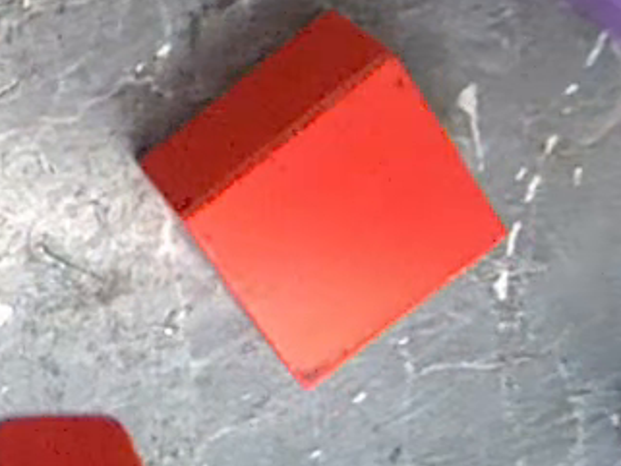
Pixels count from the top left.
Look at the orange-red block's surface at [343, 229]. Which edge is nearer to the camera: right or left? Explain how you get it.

Normal (right, down, forward): [0.46, 0.46, -0.76]
Result: left

